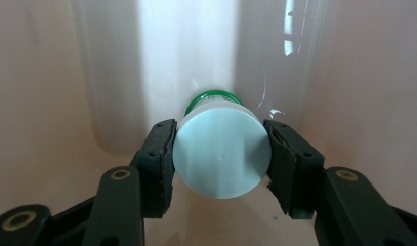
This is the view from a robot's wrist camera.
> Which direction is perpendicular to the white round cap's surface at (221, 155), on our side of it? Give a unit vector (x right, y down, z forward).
x=0.06, y=0.26, z=-0.96
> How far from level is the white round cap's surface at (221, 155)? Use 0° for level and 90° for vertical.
7 deg
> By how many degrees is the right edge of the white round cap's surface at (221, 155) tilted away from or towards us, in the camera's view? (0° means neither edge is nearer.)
7 deg away
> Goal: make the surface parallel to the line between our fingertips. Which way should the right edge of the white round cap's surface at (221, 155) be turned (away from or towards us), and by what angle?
turn it 1 deg towards us
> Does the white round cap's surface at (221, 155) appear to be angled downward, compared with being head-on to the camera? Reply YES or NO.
YES
